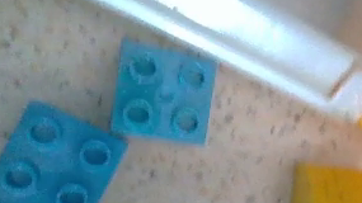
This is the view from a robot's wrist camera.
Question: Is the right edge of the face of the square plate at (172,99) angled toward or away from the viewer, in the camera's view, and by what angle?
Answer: 6 degrees away

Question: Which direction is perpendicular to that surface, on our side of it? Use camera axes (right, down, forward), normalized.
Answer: (0.12, 0.01, -0.99)

